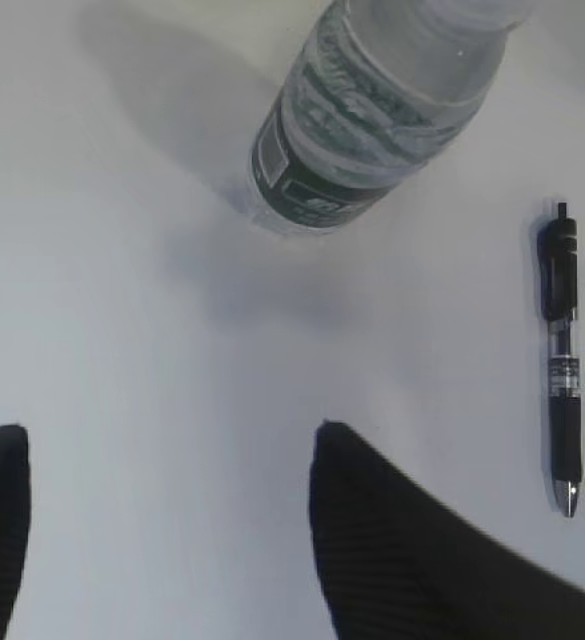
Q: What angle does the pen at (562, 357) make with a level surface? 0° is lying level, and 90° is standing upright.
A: 1°
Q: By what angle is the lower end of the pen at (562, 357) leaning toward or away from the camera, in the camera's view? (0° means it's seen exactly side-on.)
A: toward by 4°
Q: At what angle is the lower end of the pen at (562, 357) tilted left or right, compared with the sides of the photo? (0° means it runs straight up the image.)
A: right by 2°
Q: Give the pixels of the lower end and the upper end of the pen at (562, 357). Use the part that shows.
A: (567, 516) and (557, 203)
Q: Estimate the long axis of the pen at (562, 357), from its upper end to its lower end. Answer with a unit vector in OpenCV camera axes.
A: x=-0.02, y=0.99, z=-0.11
